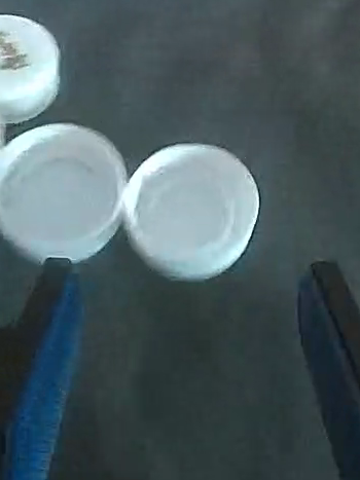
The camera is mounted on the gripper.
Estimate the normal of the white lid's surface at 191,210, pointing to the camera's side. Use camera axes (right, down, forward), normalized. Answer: [-0.01, -0.40, -0.92]
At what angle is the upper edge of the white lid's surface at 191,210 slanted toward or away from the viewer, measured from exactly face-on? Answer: Away from the viewer by 26 degrees
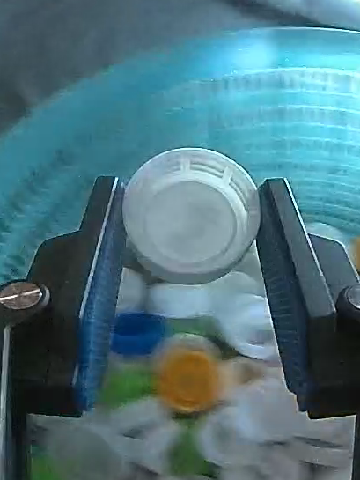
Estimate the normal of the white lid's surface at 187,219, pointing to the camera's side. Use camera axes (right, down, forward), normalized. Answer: [-0.06, 0.04, -1.00]
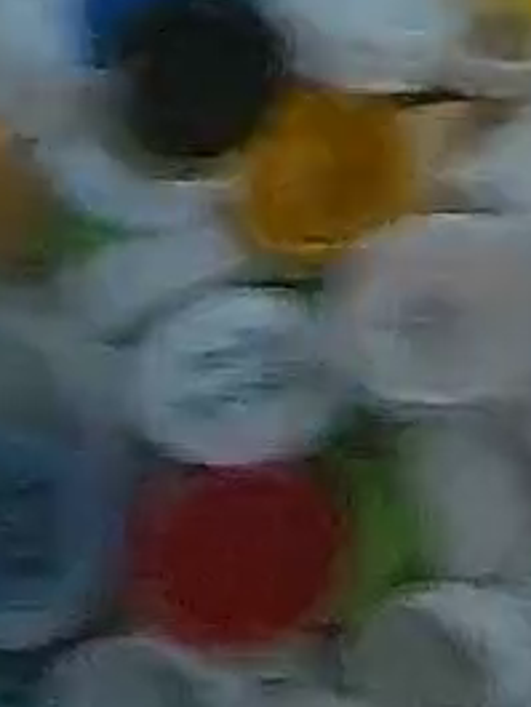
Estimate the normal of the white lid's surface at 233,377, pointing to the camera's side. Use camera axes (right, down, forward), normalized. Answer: [-0.05, -0.14, -0.99]
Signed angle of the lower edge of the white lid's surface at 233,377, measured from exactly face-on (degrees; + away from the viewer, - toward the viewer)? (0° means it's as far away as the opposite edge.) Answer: -7
